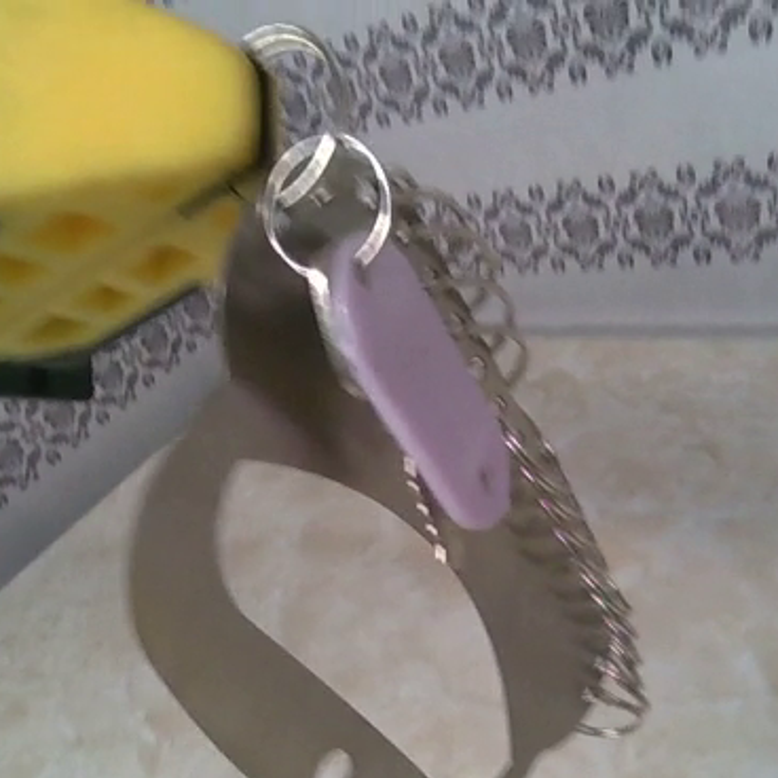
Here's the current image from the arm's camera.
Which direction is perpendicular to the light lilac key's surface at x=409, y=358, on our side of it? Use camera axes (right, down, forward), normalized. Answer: x=0.63, y=-0.27, z=-0.73
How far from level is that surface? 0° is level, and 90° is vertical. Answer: 73 degrees.
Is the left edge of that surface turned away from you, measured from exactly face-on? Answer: No.
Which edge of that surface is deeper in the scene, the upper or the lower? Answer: Upper.
